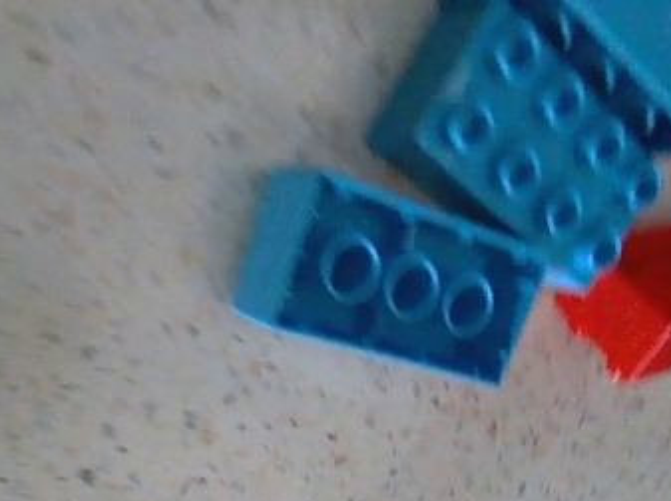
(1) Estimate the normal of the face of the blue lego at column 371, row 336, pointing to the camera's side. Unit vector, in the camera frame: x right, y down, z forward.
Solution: (0.52, 0.08, -0.85)
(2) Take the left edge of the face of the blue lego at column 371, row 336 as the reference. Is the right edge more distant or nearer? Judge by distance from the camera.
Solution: More distant.
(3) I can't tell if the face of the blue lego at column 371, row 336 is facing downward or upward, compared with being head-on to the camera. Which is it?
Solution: Down.
